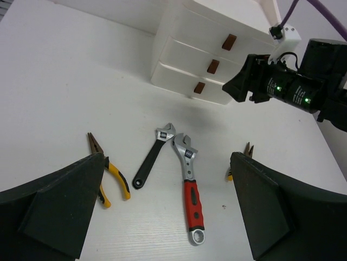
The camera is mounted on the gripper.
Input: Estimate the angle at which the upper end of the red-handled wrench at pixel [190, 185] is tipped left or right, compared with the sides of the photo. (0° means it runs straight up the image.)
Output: Left by 9 deg.
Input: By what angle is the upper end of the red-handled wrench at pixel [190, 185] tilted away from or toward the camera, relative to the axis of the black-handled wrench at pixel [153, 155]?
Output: Toward by 10 deg.
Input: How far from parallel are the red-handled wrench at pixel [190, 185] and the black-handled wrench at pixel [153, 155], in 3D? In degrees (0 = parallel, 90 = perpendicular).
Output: 29 deg.
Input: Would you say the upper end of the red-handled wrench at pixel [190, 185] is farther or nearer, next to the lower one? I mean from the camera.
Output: Farther.
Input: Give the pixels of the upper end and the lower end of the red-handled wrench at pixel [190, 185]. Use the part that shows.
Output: [182, 133] and [199, 244]
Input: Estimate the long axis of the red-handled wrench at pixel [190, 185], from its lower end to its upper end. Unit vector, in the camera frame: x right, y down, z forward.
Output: (-0.11, -0.84, 0.53)
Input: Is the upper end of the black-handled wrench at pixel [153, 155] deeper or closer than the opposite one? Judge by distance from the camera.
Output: Deeper.
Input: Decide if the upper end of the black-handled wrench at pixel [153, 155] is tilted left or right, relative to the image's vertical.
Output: Right.
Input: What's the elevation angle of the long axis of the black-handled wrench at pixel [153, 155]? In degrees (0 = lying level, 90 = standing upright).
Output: 0 deg.
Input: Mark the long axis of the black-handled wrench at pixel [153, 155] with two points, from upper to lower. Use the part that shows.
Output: [170, 123] and [134, 188]
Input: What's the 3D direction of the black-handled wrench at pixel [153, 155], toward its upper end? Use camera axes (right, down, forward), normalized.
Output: (0.37, -0.69, 0.63)
